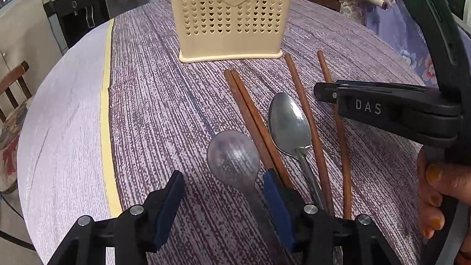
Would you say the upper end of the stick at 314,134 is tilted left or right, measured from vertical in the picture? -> left
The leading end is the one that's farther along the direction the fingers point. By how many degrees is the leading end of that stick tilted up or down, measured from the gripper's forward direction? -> 37 deg up
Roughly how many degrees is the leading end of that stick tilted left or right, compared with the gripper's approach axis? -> 3 deg right
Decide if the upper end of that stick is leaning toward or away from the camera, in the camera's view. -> away from the camera
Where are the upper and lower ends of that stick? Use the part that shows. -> 286,53 and 330,217
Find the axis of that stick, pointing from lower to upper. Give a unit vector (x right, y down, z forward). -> (0.01, -0.81, 0.59)
